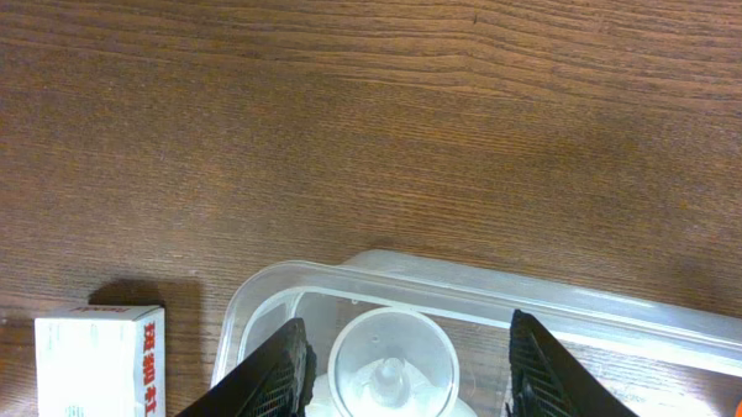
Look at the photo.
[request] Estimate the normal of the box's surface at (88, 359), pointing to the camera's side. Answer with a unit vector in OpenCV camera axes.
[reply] (-0.11, 0.04, -0.99)
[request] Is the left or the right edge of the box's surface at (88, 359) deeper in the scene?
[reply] The left edge.
